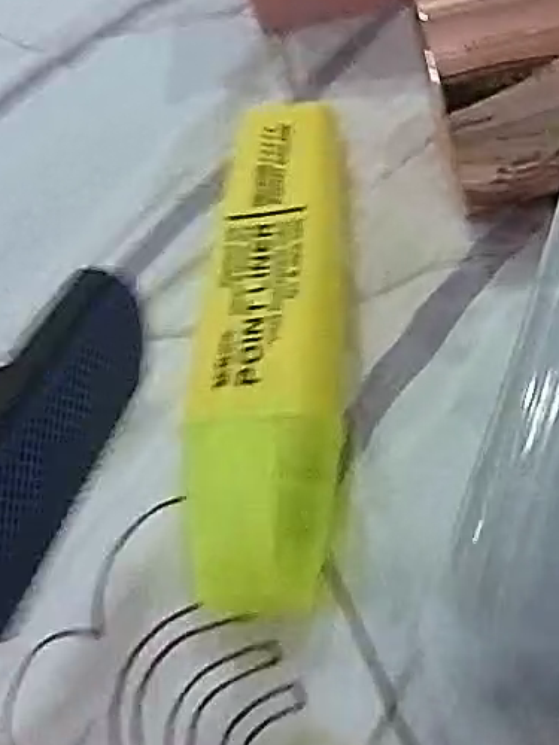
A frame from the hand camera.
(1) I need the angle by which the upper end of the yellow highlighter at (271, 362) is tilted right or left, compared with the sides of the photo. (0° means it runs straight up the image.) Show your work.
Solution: Ends: upper (293, 98); lower (262, 623)
Result: 3° right
